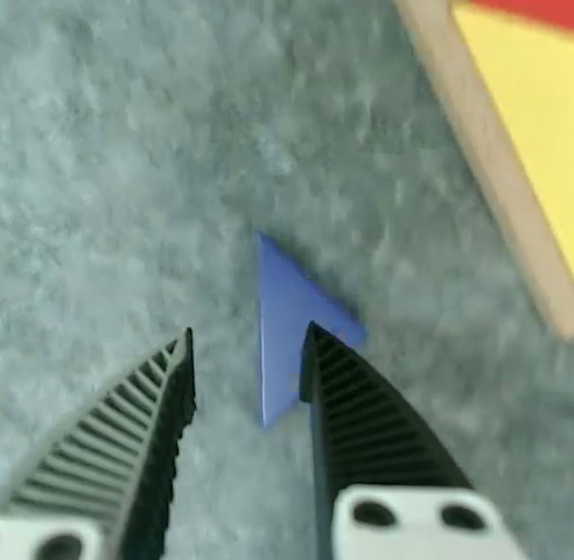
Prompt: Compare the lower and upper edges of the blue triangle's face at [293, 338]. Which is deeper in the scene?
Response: the lower edge

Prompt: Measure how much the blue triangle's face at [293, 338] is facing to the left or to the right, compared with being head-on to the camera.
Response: to the right by 4°

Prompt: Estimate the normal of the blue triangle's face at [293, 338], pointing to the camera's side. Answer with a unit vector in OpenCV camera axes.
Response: (0.06, 0.24, -0.97)

